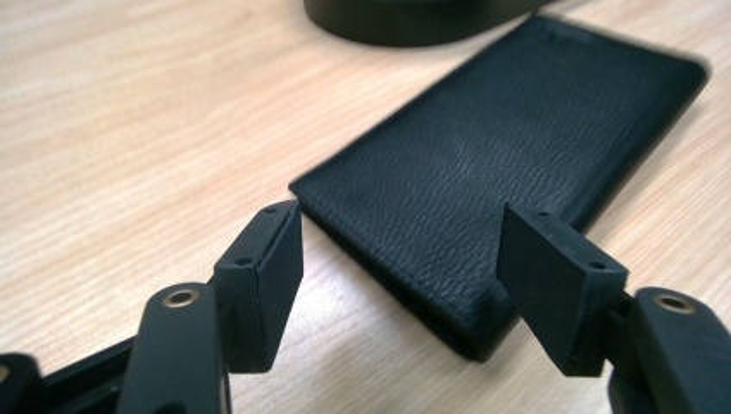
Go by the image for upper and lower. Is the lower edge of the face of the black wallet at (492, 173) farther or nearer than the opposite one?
Nearer.
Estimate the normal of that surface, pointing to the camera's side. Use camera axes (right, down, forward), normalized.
(-0.09, -0.59, -0.80)
